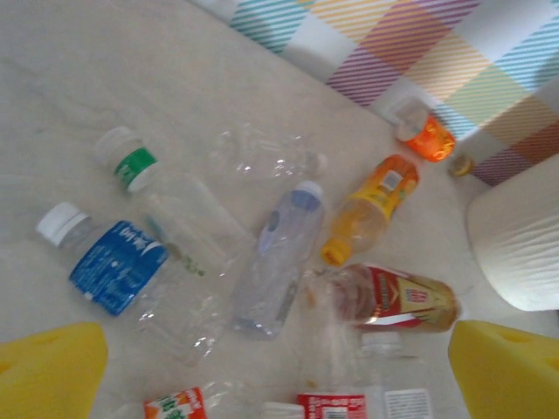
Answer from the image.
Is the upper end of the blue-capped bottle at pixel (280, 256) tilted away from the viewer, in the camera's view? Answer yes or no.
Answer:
yes
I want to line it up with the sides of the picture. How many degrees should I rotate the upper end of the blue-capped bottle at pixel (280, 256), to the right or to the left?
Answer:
turn it left by 23 degrees
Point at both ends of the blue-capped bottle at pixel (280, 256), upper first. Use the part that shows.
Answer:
(311, 181) and (247, 334)
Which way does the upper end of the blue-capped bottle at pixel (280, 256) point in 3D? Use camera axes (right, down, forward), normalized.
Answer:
(0.32, -0.67, 0.67)
